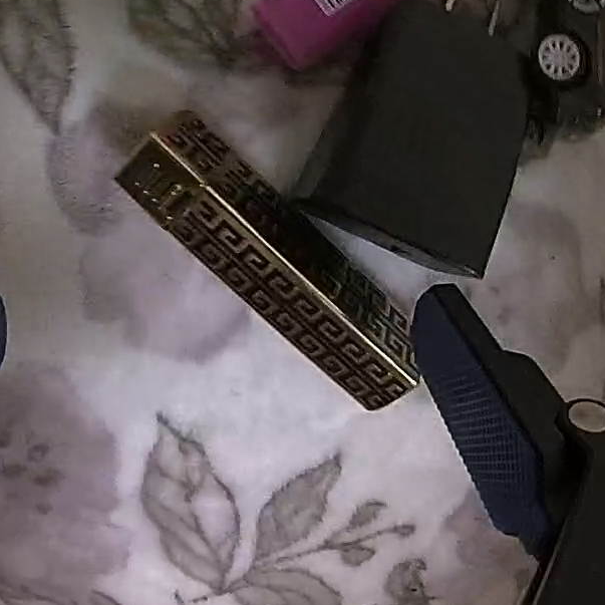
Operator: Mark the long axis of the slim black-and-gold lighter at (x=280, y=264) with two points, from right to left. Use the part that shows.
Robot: (x=414, y=385) and (x=146, y=140)
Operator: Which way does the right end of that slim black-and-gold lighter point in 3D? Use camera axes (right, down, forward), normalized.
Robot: [0.71, 0.65, 0.27]
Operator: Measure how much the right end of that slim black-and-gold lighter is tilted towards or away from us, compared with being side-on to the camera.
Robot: 13° away
